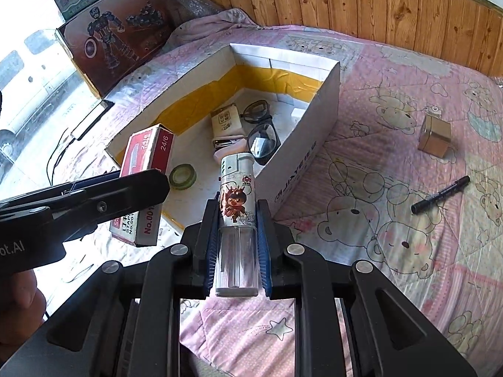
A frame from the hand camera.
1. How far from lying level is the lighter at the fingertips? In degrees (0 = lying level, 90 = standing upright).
1 degree
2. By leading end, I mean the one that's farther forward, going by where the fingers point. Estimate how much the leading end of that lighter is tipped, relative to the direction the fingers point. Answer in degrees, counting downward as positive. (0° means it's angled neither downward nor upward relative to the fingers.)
-36
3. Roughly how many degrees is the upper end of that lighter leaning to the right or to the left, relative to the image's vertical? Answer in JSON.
{"direction": "left", "degrees": 2}
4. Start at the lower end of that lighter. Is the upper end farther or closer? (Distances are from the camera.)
farther
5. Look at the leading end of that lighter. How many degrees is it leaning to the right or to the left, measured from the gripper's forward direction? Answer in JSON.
{"direction": "left", "degrees": 2}
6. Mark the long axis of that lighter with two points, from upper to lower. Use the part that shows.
(235, 152) and (239, 296)
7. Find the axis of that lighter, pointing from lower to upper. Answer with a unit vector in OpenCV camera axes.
x=-0.06, y=-0.87, z=0.48
